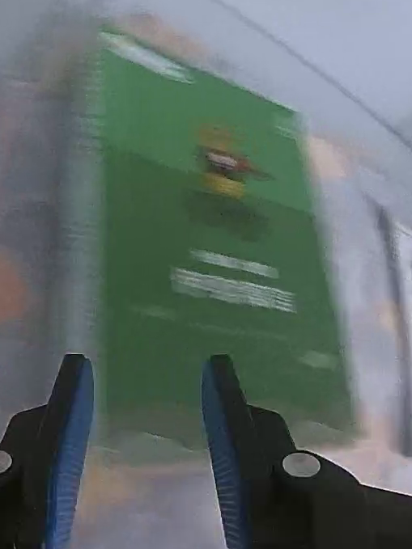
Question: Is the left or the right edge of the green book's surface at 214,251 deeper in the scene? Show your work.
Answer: Normal (right, down, forward): (0.58, -0.33, -0.75)
Result: Right.

